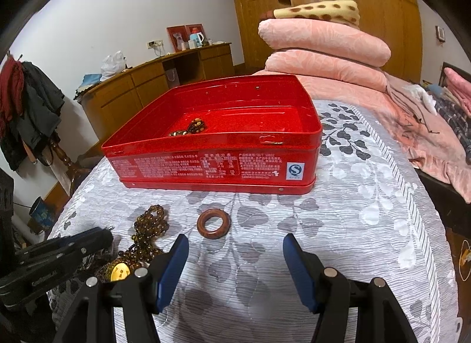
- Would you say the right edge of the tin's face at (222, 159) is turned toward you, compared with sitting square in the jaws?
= Yes
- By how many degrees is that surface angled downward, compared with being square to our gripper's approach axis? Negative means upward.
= 33
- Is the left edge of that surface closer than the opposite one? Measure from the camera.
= No
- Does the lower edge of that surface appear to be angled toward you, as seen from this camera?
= No
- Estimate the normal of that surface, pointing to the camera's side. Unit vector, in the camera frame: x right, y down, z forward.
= (-0.18, 0.65, -0.74)
